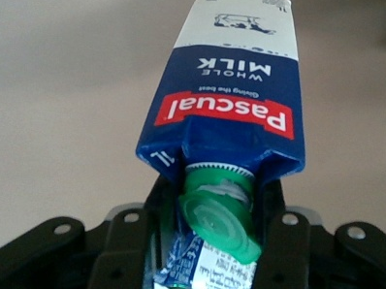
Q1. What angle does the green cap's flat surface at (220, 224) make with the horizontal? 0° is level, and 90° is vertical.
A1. 23 degrees

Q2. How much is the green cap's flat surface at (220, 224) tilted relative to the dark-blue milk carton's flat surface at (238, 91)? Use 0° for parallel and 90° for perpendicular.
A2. 77 degrees

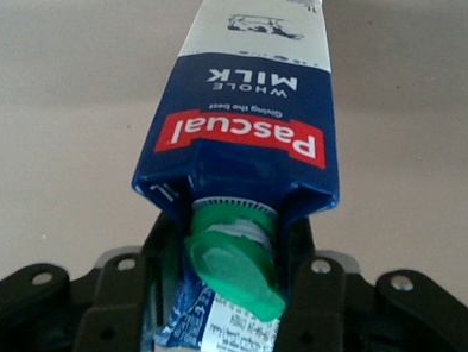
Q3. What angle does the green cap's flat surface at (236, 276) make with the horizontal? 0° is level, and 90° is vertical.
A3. 17 degrees

